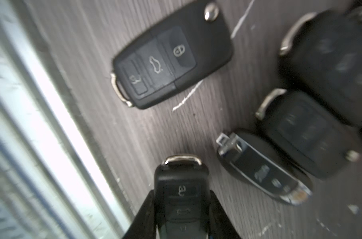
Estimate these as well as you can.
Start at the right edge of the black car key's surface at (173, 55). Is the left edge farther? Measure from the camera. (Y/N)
Y

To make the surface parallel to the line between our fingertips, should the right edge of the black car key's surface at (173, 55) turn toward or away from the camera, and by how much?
Turn it 3° away from the camera.

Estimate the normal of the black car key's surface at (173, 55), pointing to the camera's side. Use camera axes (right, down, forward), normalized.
x=-0.10, y=0.28, z=-0.95

